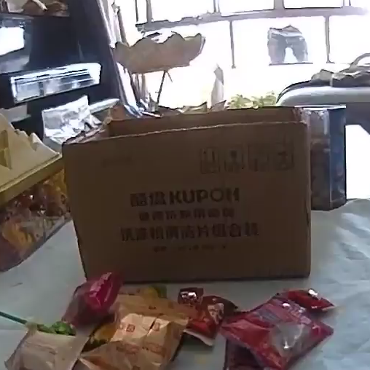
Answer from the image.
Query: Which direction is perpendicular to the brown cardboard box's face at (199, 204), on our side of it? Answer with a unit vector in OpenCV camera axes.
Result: [-0.20, 0.29, -0.94]
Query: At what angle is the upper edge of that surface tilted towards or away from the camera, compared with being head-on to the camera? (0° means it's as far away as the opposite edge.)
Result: 20 degrees towards
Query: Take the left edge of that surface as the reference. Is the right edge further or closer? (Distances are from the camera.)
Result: closer
